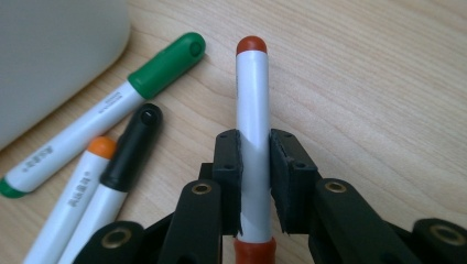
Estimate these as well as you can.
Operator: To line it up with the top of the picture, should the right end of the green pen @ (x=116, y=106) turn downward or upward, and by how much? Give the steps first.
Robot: Ends: right (x=203, y=38); left (x=2, y=194)
Result: turn it downward by 38°
